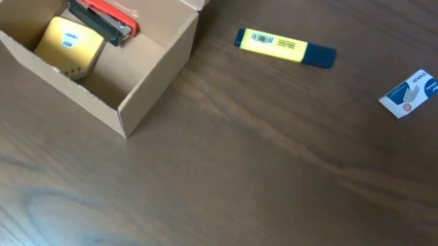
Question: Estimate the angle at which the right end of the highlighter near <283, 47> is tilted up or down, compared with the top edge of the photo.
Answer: down by 14°

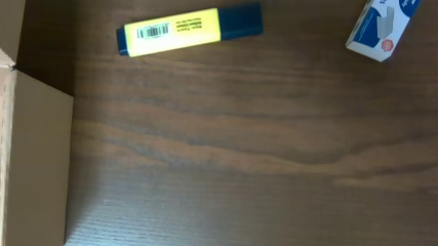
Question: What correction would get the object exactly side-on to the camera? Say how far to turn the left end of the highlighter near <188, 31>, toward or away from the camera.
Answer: 0°

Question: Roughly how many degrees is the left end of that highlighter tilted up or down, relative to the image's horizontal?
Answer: down by 8°

